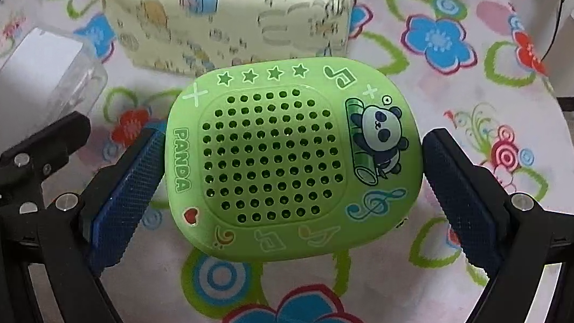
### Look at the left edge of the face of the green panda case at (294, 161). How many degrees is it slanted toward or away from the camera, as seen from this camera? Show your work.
Normal (right, down, forward): (0.02, -0.24, -0.97)
Result: Toward by 2 degrees

